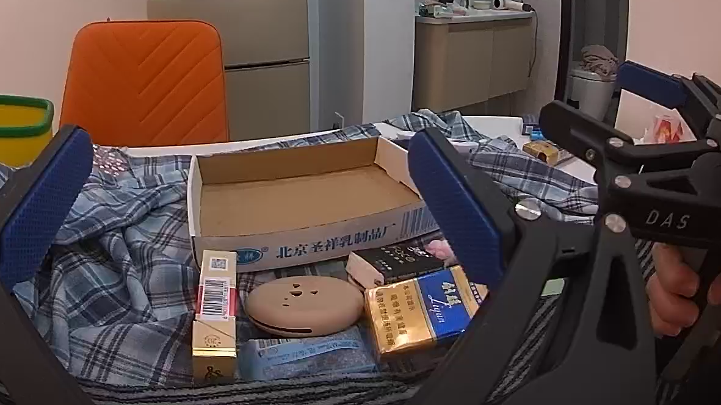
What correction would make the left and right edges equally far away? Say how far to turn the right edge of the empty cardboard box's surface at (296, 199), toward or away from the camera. turn it toward the camera by 1°
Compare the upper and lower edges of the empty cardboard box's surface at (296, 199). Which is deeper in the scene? upper
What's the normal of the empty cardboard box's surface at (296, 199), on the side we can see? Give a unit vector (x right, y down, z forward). [0.06, -0.85, -0.52]
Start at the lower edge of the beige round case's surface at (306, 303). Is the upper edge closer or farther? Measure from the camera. farther
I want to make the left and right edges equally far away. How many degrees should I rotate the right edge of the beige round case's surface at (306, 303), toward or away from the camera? turn it toward the camera by 5°
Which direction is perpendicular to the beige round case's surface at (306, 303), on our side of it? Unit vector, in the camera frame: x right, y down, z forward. [0.02, -0.97, -0.23]
